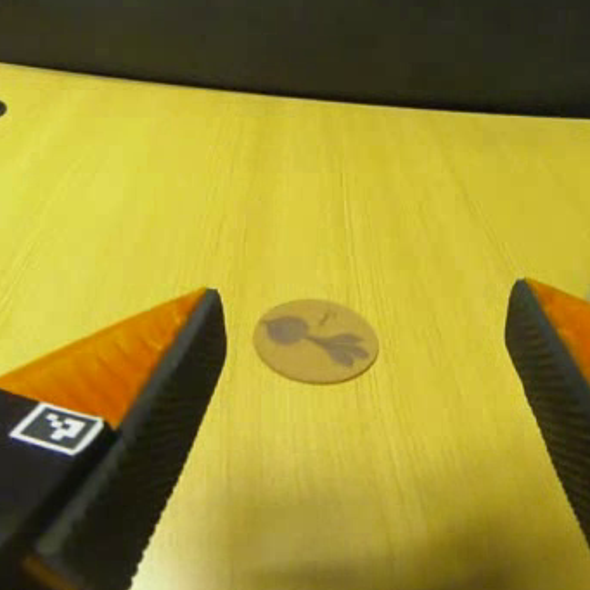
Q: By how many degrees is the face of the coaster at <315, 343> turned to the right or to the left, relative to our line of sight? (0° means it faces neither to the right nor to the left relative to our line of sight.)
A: right by 8°
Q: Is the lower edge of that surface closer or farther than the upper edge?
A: closer
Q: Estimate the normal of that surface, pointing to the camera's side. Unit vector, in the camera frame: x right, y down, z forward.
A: [0.09, -0.67, -0.73]
